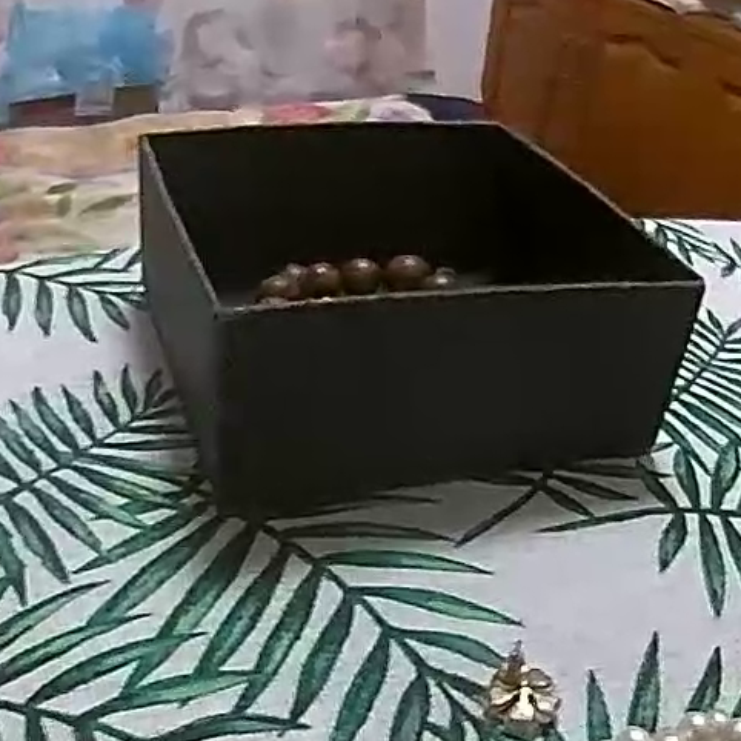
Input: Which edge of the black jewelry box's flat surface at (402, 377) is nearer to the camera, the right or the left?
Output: Left.
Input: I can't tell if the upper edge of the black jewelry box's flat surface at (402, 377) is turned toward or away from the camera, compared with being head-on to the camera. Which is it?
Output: Toward.
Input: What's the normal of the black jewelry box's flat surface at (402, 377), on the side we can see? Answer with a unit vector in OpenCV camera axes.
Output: (0.34, 0.53, -0.78)
